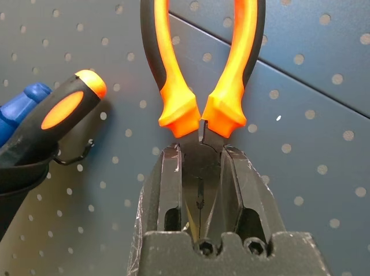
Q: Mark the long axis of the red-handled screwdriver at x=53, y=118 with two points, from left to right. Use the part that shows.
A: x=2, y=168 and x=98, y=75
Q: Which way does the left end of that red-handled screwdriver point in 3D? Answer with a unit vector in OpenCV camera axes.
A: [-0.66, 0.74, -0.16]
